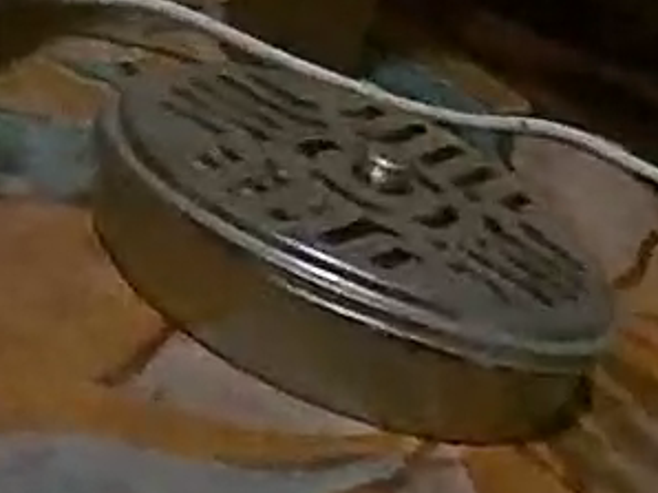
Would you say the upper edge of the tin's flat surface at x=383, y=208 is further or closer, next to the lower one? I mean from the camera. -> further
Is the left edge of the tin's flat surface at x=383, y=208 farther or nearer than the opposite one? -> nearer
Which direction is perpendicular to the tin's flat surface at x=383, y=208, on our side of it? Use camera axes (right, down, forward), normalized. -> [0.36, -0.83, -0.43]
